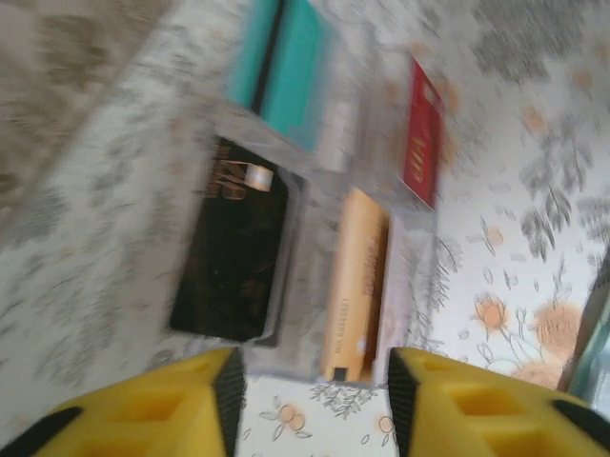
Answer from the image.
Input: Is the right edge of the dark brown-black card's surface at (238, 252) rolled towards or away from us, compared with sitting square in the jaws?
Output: away
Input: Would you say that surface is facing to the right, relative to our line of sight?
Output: yes
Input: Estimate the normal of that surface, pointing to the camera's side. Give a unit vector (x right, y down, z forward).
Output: (0.54, -0.15, -0.83)
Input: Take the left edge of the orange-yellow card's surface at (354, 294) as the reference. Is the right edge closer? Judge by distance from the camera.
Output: no
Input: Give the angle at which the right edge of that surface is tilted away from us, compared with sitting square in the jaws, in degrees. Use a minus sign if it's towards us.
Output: 48
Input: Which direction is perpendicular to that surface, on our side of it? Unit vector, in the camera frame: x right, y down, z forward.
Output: (0.72, -0.06, -0.69)
